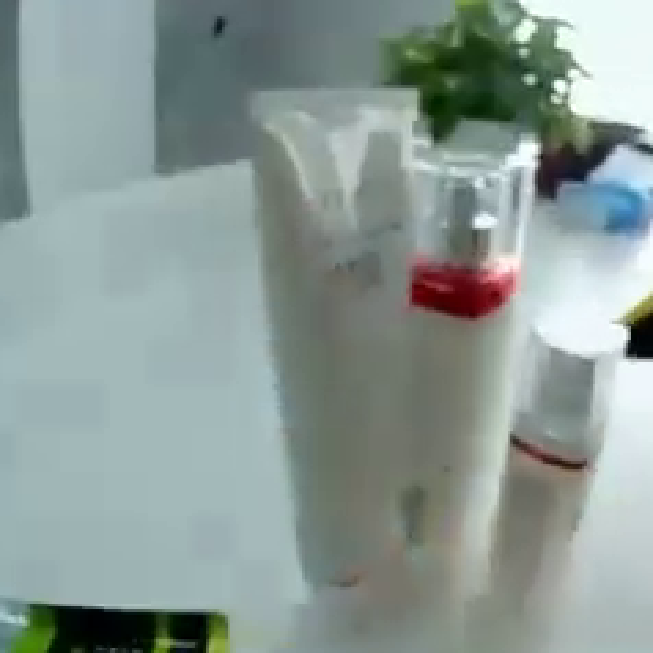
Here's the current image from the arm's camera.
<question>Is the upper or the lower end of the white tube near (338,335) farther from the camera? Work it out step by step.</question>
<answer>Ends: upper (336,88); lower (350,585)
Axis, lower to upper (right, down, forward): x=-0.04, y=-0.92, z=-0.39
Result: Lower</answer>
